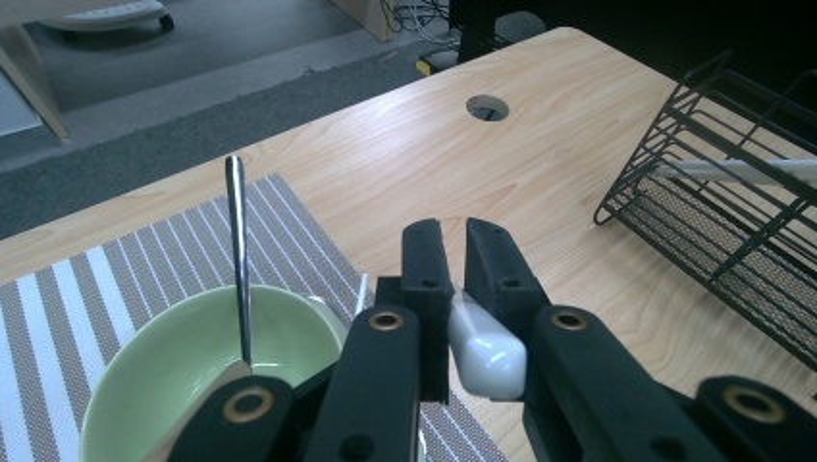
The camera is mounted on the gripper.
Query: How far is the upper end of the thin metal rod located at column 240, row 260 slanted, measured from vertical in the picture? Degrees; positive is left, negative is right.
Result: 4
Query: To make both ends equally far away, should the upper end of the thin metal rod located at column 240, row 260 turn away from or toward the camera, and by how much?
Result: Turn it away from the camera by 3°
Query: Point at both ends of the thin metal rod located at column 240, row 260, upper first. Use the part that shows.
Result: column 234, row 154 and column 247, row 367
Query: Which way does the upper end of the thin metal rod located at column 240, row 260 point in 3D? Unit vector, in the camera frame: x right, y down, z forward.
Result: (-0.06, -1.00, -0.01)
